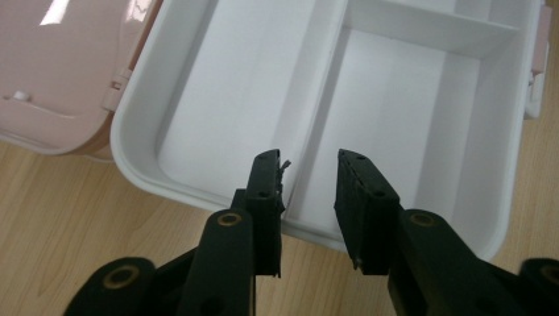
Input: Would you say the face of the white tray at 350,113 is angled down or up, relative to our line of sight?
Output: Up.
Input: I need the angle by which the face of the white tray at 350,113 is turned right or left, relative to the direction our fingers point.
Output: Left by 2 degrees.
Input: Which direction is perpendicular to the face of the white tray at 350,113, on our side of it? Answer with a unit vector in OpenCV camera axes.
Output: [-0.03, -0.19, -0.98]
